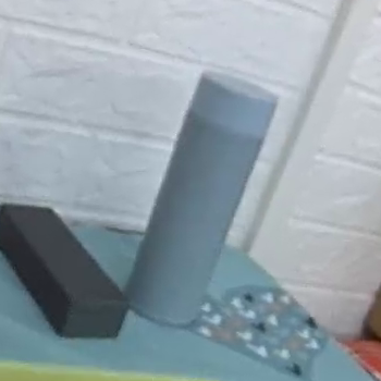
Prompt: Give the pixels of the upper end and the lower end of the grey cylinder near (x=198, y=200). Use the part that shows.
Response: (x=238, y=80) and (x=158, y=321)

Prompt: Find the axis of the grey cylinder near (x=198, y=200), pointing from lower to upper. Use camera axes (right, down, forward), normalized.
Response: [0.30, -0.91, -0.28]

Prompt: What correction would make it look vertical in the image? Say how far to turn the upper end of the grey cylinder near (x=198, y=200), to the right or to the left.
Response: turn it 18 degrees left

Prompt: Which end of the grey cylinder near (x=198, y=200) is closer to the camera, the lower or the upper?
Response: upper

